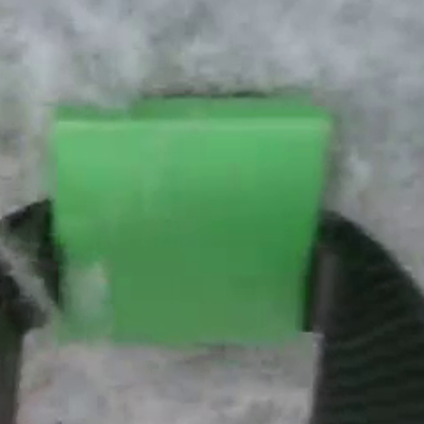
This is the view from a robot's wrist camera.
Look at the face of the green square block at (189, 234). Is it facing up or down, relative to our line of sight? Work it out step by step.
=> Normal (right, down, forward): (0.01, 0.58, -0.81)
Result: down
